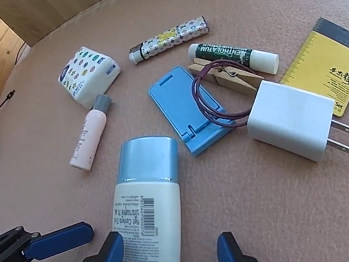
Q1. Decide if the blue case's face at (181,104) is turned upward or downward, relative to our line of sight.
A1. Upward

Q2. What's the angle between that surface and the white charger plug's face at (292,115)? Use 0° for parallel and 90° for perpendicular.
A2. 2 deg

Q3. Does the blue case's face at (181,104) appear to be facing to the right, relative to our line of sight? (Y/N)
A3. N

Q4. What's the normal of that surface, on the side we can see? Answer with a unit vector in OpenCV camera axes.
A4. [-0.43, -0.39, -0.82]

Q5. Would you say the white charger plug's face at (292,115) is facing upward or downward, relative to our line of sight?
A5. Upward

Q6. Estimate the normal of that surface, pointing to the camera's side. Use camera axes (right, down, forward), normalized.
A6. [-0.45, -0.39, -0.81]

